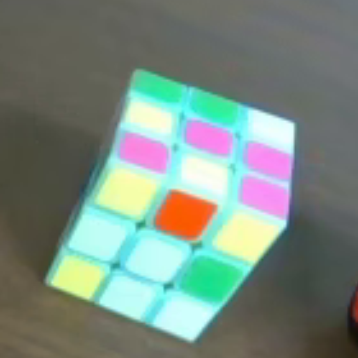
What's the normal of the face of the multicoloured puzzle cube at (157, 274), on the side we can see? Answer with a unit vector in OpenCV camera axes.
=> (-0.11, 0.57, -0.82)
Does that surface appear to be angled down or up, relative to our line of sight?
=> down
